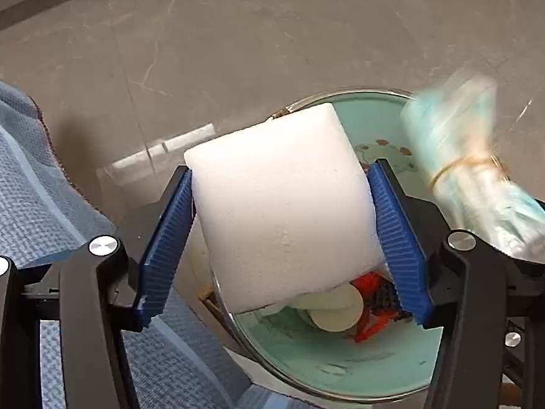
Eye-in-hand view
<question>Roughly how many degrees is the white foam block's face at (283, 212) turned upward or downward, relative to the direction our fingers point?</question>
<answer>Up by 42 degrees.</answer>
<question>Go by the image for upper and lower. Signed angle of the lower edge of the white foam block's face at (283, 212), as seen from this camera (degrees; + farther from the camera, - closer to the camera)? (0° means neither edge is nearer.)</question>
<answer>-6</answer>
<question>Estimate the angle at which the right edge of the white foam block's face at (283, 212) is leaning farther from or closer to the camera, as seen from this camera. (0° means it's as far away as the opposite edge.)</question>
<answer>Farther by 2 degrees.</answer>
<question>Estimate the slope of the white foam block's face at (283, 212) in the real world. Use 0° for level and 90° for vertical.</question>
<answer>13 degrees.</answer>
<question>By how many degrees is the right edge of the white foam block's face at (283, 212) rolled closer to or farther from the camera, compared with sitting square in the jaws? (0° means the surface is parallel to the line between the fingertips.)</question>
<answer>Farther by 1 degree.</answer>
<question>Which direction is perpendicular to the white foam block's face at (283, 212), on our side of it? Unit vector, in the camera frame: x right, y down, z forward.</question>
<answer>(0.01, -0.12, -0.99)</answer>
